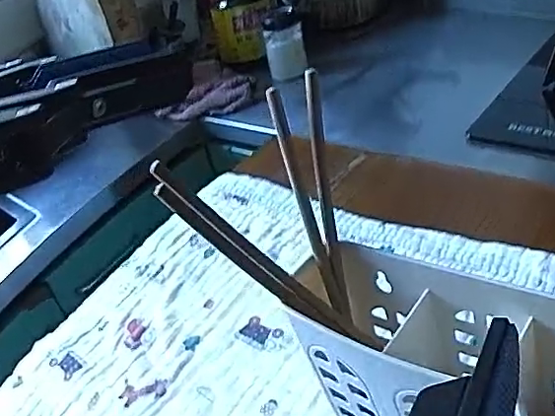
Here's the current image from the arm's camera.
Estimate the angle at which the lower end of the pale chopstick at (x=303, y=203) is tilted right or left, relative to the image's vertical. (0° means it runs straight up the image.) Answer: 17 degrees right.
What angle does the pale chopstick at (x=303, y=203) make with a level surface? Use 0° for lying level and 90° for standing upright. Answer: 66 degrees.
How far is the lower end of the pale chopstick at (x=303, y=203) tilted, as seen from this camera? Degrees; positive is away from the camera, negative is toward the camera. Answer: 8
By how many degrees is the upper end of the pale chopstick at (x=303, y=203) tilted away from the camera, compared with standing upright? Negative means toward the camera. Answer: 24
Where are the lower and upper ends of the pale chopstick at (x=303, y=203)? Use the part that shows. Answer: (x=342, y=317) and (x=271, y=86)
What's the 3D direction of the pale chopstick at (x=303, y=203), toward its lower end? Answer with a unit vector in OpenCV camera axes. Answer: [0.31, 0.94, 0.13]
